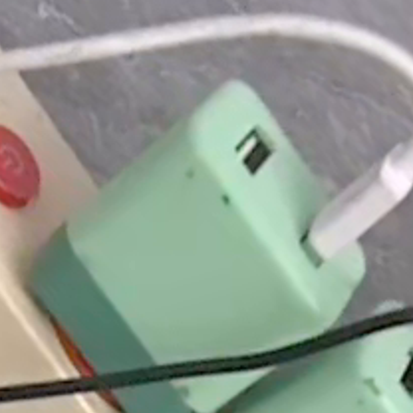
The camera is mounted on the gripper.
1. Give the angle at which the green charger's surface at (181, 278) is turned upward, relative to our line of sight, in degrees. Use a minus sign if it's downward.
-23
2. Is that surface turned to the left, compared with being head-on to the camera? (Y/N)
Y
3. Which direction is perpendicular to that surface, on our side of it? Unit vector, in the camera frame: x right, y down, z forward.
[-0.28, 0.34, -0.90]
